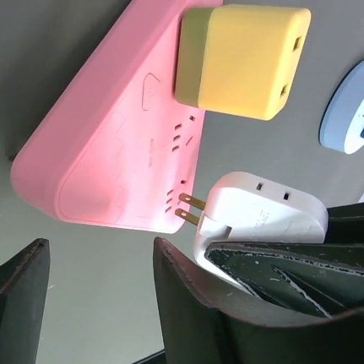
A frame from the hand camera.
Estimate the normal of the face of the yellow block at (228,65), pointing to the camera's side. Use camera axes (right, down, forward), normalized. [-0.47, 0.43, -0.77]
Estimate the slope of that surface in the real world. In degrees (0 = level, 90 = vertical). 75 deg
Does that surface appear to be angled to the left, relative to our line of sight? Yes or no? yes
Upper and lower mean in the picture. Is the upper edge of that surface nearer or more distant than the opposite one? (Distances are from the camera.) nearer
